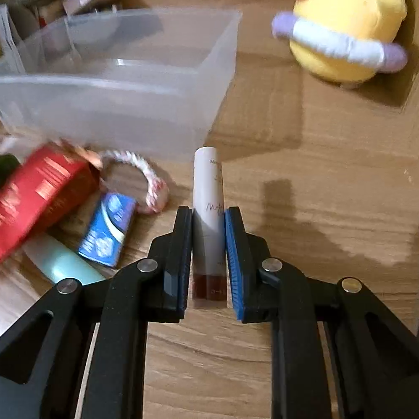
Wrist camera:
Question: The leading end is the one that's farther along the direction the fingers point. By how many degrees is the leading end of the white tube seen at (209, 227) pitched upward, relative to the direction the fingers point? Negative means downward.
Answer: 36

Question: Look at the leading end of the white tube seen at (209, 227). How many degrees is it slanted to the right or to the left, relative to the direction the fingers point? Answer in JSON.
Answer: {"direction": "left", "degrees": 1}

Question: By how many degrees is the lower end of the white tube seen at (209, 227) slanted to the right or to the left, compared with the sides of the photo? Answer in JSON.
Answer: {"direction": "right", "degrees": 2}

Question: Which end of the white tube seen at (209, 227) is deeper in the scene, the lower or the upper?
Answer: upper

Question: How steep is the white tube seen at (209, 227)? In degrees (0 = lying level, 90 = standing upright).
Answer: 4°

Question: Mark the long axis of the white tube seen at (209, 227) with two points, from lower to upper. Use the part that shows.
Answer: (211, 307) and (206, 147)

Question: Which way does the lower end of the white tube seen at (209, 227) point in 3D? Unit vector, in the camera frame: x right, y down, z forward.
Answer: [0.03, 0.89, -0.45]

